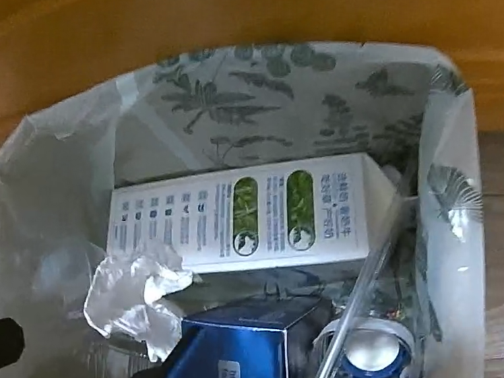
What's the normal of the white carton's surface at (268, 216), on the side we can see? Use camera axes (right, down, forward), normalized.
[-0.33, -0.34, -0.88]
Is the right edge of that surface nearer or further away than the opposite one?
Nearer
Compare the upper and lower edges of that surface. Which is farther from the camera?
The upper edge
